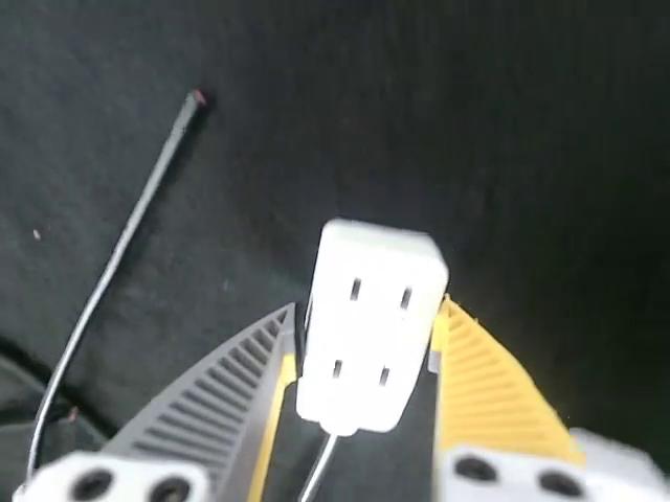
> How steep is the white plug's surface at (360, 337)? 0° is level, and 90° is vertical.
6 degrees
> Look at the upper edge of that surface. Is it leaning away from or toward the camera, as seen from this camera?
Toward the camera
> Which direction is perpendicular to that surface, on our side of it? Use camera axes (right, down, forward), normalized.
[-0.02, 0.42, -0.91]
